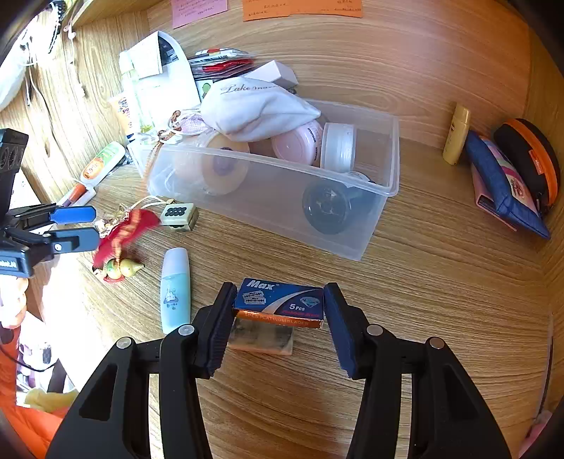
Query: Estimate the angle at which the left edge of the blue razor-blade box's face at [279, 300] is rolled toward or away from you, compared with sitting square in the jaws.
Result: 3° toward me
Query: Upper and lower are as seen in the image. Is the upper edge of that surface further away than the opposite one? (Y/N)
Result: Y
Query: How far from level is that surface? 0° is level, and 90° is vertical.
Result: 17°
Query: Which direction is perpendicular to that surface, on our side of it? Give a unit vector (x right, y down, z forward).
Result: x=0.06, y=-0.85, z=-0.52
